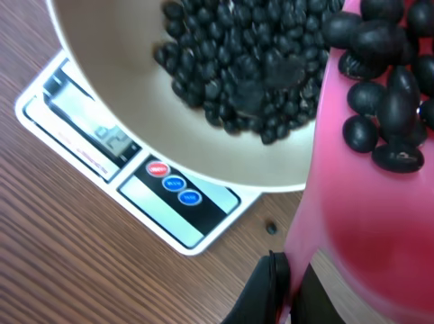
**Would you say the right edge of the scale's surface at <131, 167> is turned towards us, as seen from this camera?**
Yes

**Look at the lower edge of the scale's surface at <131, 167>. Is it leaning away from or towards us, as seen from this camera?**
Away

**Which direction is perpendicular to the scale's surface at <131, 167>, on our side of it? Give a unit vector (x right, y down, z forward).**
(-0.12, 0.22, -0.97)

